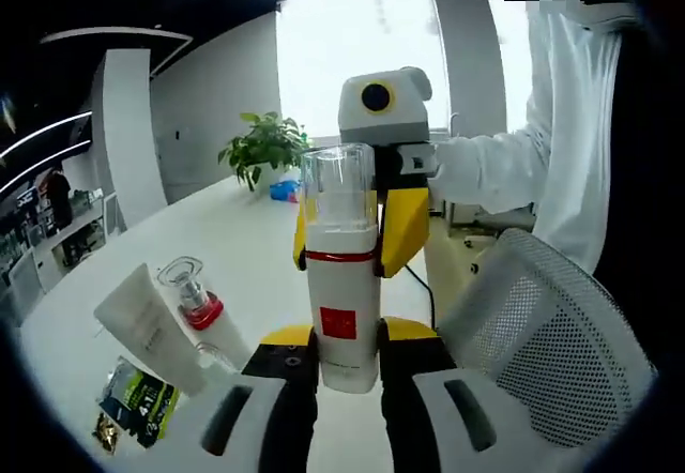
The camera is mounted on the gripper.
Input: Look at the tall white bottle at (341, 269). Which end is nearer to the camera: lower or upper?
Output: the upper end
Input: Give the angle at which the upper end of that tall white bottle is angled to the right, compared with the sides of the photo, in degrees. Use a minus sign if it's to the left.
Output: -3
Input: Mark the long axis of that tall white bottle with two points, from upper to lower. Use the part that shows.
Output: (335, 144) and (348, 393)
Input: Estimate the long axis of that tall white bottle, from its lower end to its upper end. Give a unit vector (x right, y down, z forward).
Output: (-0.05, -0.98, -0.18)
